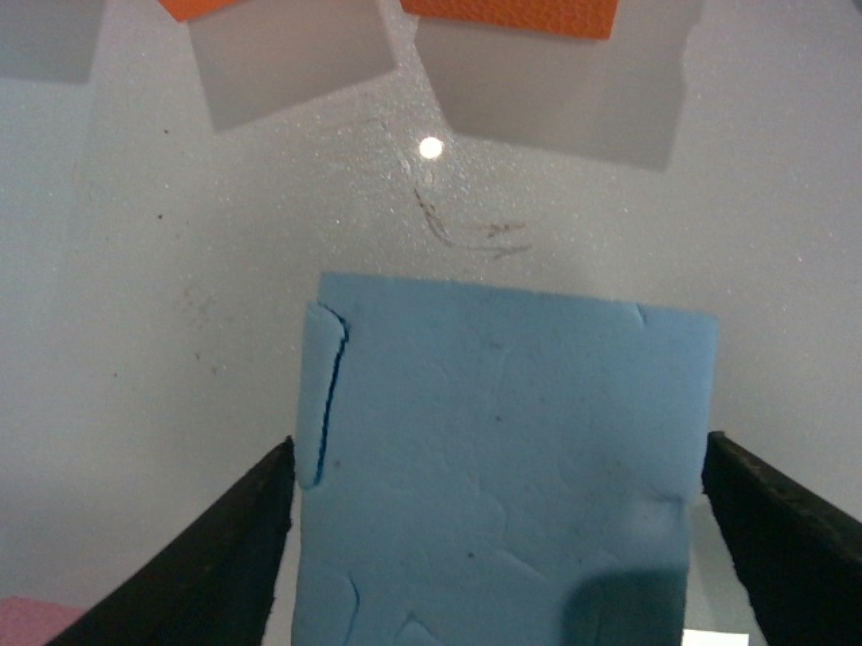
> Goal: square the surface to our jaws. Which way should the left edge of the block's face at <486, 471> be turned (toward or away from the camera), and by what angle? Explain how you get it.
Normal (right, down, forward): [-0.13, -0.12, -0.98]
Line between the fingertips: [1.00, 0.02, 0.00]
Result: Turn it toward the camera by 8°.
